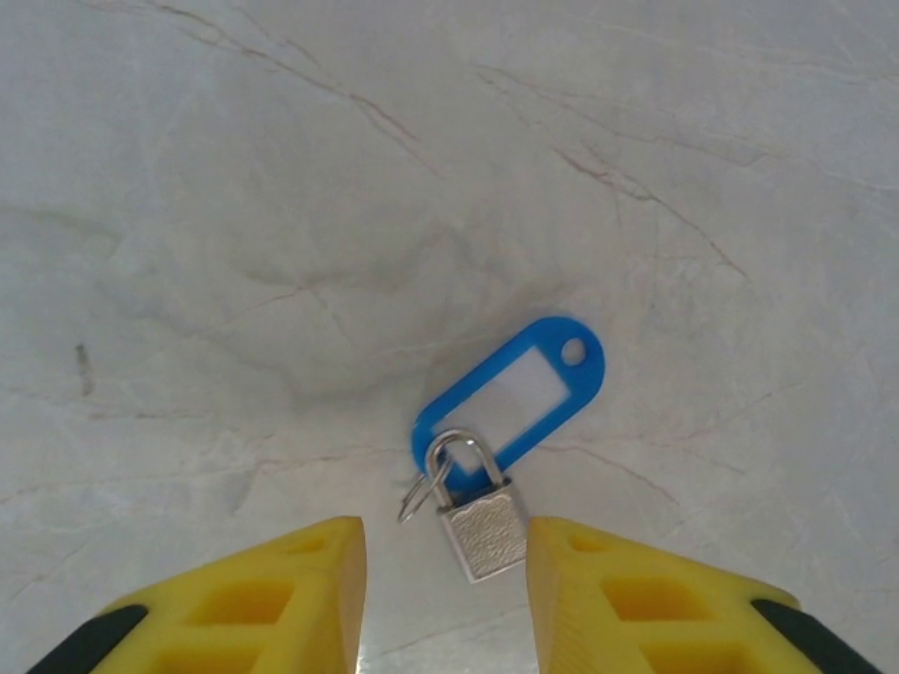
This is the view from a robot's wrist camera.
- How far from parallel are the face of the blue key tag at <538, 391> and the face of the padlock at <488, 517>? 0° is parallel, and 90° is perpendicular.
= 1°
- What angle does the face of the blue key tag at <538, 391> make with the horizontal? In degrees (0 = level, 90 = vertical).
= 1°
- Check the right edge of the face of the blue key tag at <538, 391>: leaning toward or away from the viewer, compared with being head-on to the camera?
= away
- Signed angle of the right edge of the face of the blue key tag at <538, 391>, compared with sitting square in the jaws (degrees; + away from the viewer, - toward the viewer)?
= 5
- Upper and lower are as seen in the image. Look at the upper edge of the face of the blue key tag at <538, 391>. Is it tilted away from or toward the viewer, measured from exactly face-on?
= toward
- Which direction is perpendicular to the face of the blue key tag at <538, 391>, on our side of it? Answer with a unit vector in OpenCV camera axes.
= [0.10, 0.08, -0.99]
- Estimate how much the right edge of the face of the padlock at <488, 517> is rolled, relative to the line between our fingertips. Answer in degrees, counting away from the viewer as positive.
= 4
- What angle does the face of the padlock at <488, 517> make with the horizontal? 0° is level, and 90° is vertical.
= 2°
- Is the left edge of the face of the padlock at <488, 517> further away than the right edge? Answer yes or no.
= no
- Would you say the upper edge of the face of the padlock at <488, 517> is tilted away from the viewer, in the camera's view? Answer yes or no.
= no
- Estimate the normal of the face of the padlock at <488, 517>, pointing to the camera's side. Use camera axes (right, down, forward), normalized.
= [0.09, 0.09, -0.99]
